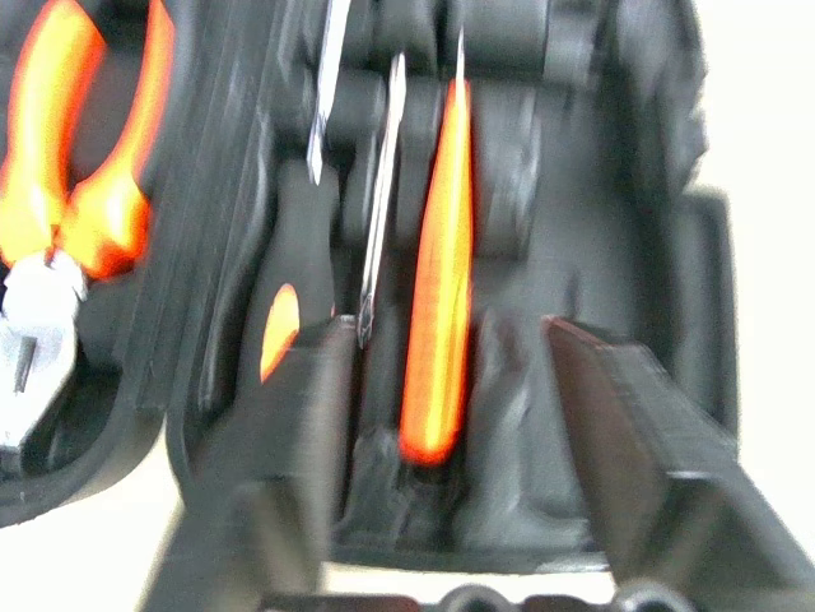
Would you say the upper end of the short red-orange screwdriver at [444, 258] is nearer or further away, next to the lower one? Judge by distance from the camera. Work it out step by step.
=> Ends: upper [464, 35]; lower [425, 465]
Axis, lower to upper (right, down, forward): x=0.11, y=-0.94, z=0.33
Result: Further away
